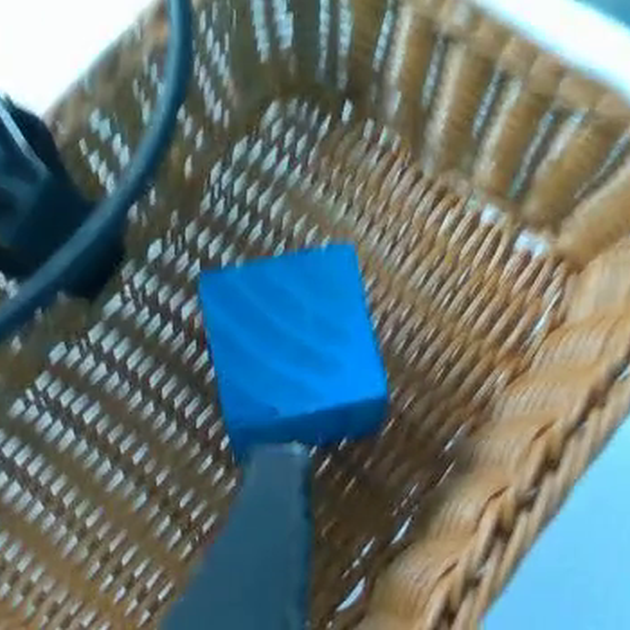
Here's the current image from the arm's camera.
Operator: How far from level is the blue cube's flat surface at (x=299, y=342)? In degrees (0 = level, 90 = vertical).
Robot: 3°.
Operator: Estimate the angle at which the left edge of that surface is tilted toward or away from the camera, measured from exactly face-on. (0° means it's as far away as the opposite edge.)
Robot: 0°.
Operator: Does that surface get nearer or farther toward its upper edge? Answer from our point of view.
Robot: Farther.
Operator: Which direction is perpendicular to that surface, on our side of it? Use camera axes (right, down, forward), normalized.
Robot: (0.02, -0.26, -0.96)
